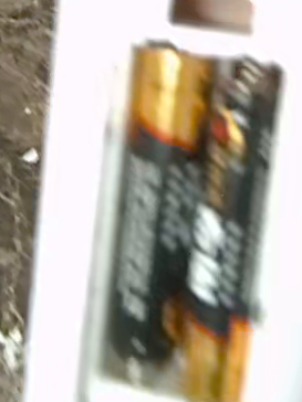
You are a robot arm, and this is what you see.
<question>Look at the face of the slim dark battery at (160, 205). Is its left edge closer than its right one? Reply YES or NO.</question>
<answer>NO</answer>
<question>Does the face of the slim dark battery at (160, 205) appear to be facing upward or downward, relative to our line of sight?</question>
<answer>down</answer>
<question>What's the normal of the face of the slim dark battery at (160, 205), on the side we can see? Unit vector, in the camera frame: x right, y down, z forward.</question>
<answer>[-0.38, 0.20, -0.90]</answer>
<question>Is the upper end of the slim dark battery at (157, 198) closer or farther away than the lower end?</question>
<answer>closer</answer>
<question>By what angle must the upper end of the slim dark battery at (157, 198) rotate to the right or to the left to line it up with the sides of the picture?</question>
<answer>turn it 6 degrees left</answer>
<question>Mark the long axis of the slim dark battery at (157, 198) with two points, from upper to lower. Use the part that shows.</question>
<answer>(173, 45) and (140, 360)</answer>
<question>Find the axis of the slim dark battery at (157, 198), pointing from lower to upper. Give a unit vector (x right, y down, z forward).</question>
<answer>[0.10, -0.96, -0.25]</answer>
